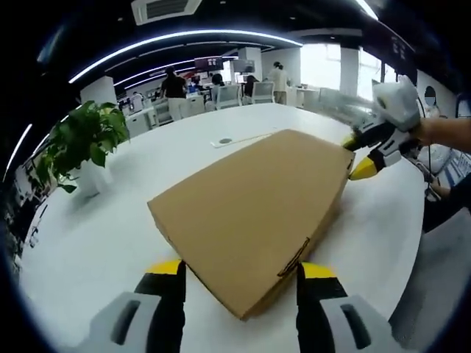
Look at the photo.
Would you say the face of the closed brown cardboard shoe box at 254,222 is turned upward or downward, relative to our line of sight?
Up

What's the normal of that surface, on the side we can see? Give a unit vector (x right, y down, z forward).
(-0.05, -0.77, -0.64)

